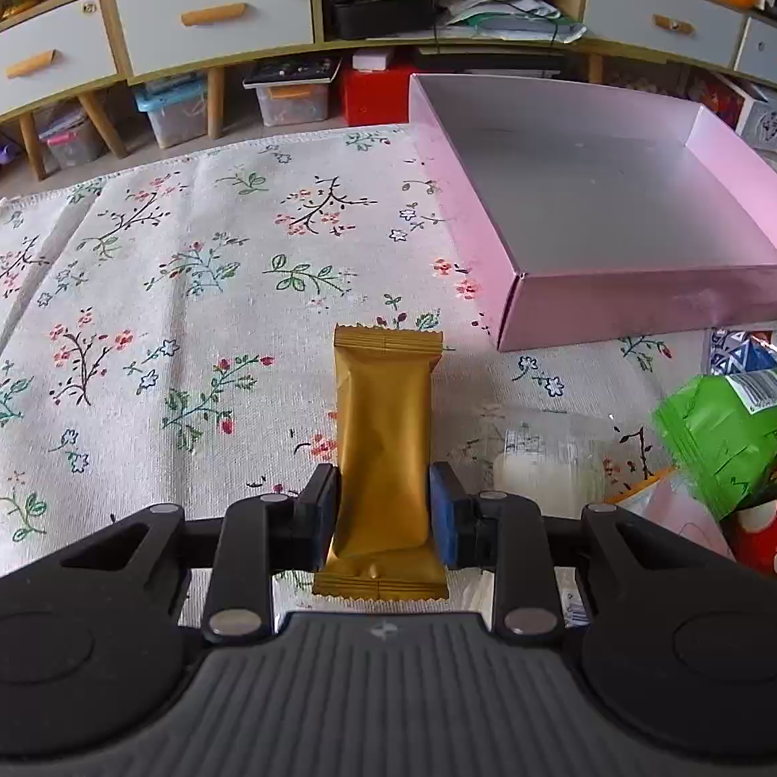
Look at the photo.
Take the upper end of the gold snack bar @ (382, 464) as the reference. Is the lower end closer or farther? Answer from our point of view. closer
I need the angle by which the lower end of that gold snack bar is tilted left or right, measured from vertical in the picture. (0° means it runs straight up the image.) 0°
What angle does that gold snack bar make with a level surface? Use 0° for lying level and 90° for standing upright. 0°
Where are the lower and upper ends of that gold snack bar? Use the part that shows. (381, 601) and (383, 326)
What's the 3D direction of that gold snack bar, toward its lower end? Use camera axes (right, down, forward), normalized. (0.00, 0.84, -0.54)
